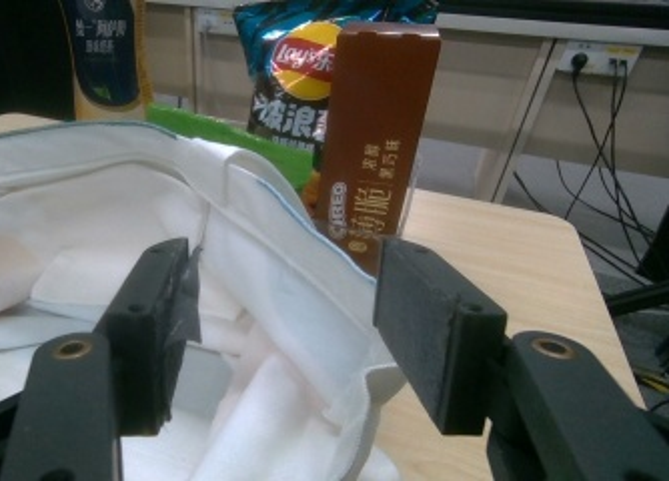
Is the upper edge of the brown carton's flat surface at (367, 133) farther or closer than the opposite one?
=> closer
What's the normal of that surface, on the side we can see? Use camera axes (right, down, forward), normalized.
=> x=-0.11, y=0.53, z=-0.84
